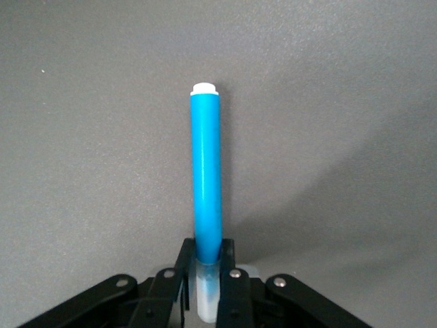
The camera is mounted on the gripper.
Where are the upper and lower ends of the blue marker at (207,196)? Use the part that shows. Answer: (205,83) and (208,322)
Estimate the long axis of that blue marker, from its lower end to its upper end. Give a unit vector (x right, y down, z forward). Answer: [-0.01, -0.99, -0.13]
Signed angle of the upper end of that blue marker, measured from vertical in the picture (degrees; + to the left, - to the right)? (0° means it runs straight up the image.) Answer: 1
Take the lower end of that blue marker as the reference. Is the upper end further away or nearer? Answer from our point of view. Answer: Nearer
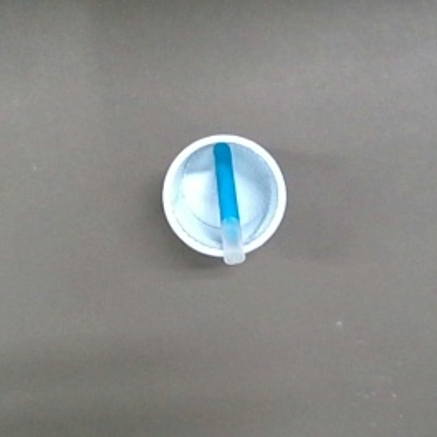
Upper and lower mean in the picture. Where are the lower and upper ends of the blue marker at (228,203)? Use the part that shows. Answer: (234,264) and (222,142)
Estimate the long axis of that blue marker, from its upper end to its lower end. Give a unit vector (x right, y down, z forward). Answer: [0.08, 0.88, -0.46]
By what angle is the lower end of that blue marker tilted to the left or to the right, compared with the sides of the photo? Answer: Right by 6 degrees
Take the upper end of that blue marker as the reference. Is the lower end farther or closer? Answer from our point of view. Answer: Closer
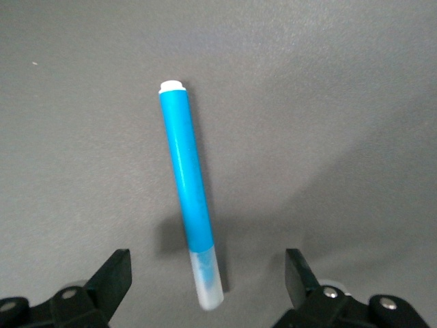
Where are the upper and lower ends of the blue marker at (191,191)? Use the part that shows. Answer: (170,80) and (213,309)
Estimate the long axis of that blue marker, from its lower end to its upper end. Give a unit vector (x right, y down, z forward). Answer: [-0.17, -0.98, -0.10]
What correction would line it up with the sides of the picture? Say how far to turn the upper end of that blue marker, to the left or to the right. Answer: Turn it right by 11 degrees
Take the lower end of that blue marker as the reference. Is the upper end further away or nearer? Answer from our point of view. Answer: Nearer
